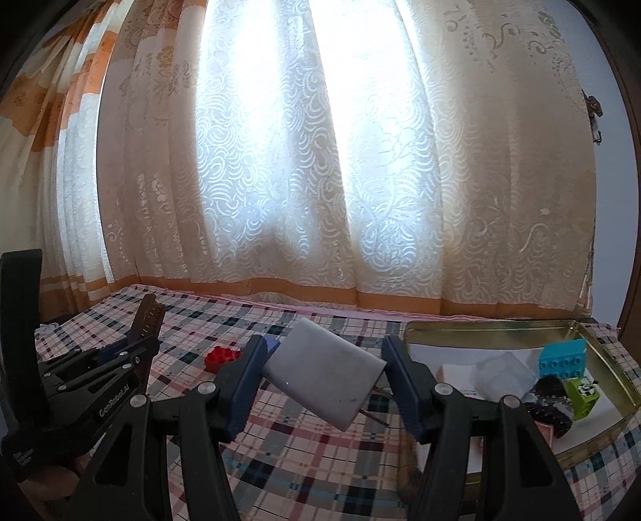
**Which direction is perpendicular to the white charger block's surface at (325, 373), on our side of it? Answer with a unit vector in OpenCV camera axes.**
x=-0.16, y=-0.64, z=-0.75

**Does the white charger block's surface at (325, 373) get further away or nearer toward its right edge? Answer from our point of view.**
nearer

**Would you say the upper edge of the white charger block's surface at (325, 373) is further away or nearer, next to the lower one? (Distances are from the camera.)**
further away

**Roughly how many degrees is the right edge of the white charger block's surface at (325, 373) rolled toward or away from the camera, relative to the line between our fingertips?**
9° toward

